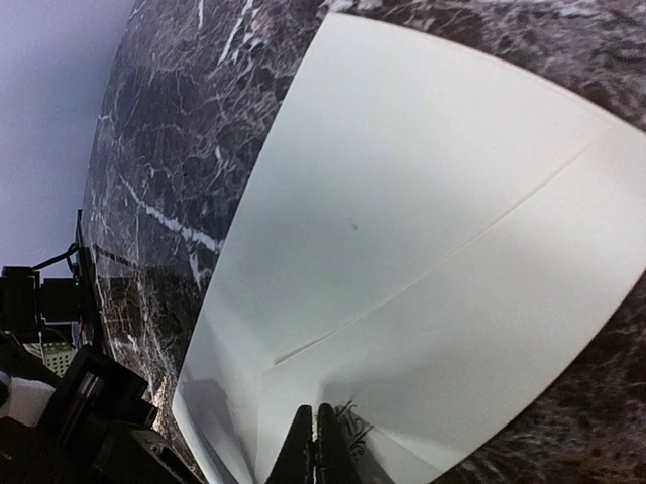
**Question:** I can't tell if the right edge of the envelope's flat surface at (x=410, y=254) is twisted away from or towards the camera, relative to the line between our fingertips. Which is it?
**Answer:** towards

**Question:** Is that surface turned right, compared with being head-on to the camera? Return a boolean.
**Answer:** false

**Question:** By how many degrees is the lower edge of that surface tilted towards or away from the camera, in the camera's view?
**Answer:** 1° towards

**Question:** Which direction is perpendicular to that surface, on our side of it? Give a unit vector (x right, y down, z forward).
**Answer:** [-0.69, -0.04, -0.72]

